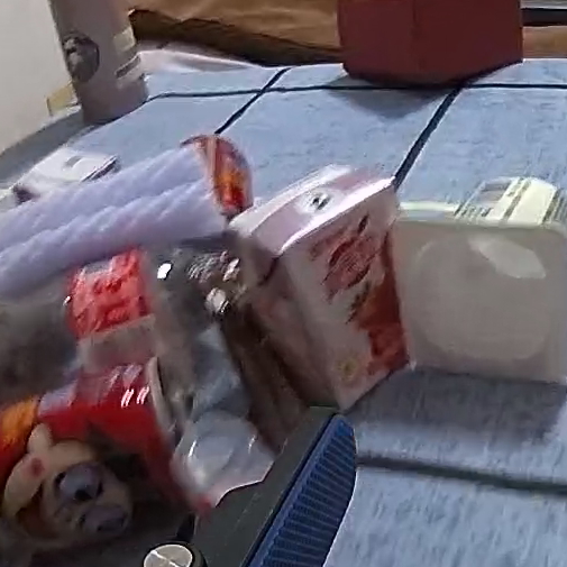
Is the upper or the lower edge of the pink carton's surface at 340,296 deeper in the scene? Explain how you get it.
Normal (right, down, forward): x=0.52, y=0.31, z=-0.79
Result: Lower.
